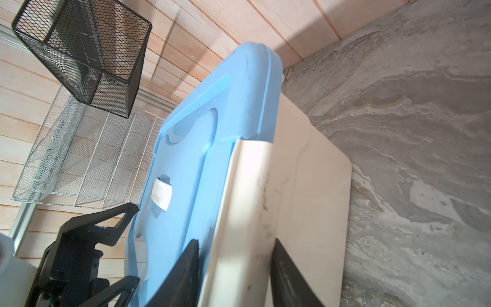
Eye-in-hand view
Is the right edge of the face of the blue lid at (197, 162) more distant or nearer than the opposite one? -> nearer
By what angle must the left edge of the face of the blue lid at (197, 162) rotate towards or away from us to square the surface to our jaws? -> turn it towards us by 55 degrees
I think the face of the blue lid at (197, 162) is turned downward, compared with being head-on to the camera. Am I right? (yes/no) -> no
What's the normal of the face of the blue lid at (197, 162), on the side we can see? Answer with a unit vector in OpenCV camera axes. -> (-0.78, -0.26, -0.56)
